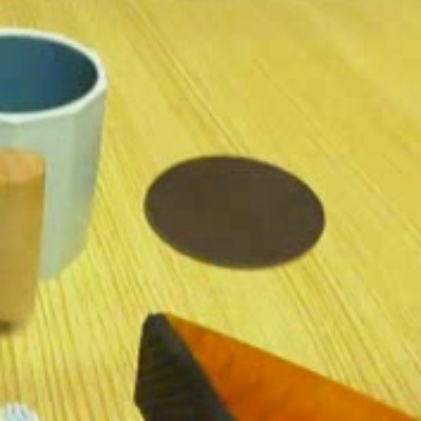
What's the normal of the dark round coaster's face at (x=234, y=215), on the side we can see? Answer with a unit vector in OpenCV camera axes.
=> (0.17, -0.72, -0.67)
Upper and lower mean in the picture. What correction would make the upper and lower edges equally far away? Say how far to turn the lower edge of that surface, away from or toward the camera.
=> Turn it 47 deg away from the camera.
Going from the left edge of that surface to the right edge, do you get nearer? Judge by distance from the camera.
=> No.
